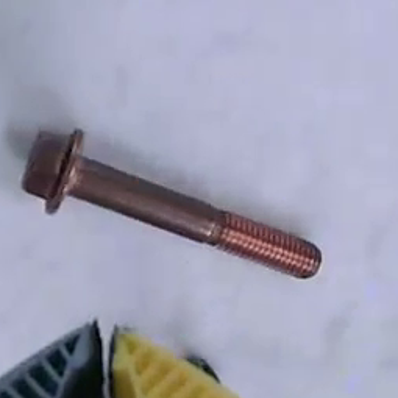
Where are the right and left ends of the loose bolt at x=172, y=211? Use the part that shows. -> x=320, y=265 and x=26, y=157
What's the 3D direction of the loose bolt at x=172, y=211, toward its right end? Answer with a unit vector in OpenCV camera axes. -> (0.91, 0.34, 0.25)
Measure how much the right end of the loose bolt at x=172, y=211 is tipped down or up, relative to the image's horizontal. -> down by 20°
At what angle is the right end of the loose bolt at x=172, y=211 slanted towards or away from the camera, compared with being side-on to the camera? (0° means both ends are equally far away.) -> away by 13°
